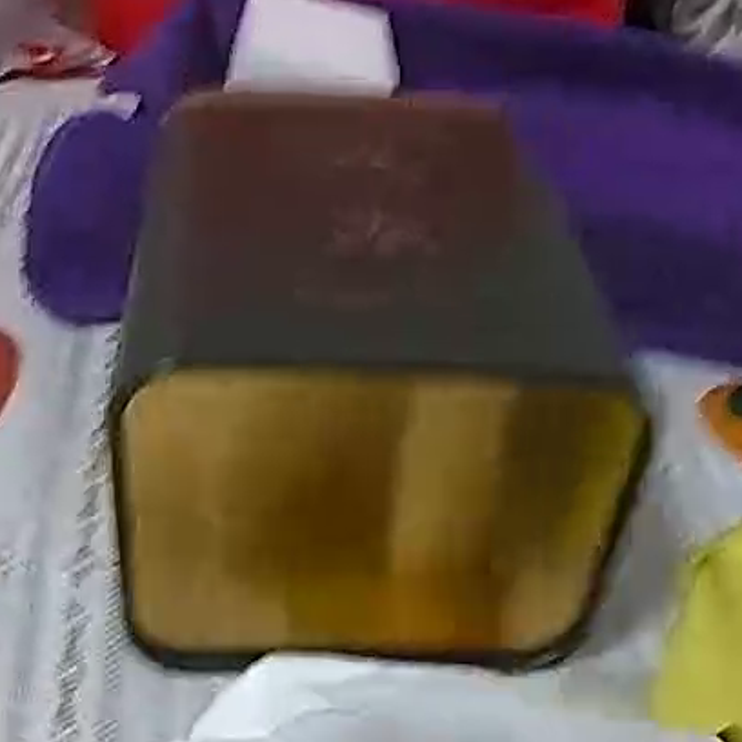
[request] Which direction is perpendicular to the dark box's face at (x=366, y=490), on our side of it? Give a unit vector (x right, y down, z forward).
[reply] [0.09, 0.55, -0.83]
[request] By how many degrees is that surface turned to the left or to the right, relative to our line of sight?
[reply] To the right by 6°
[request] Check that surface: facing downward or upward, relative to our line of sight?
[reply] Downward
